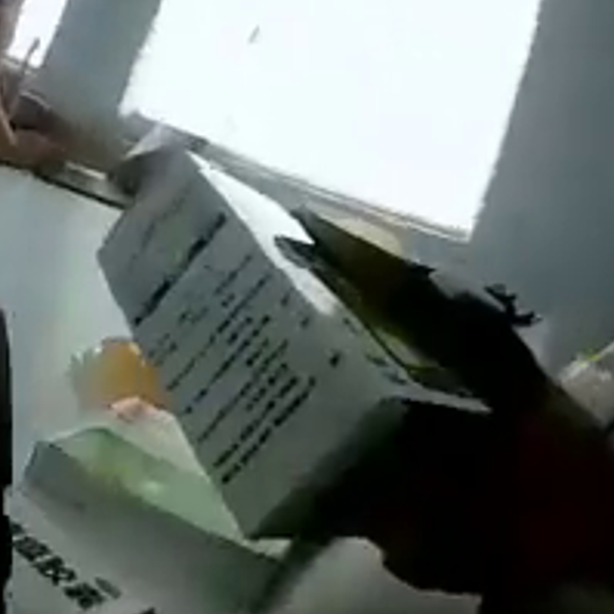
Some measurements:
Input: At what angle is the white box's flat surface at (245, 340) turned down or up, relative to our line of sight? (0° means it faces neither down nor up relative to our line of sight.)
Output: 11 degrees up
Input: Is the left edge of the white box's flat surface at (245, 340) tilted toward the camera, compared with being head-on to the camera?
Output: No
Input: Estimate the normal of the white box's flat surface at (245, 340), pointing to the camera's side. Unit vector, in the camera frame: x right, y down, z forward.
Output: x=-0.55, y=-0.18, z=-0.82
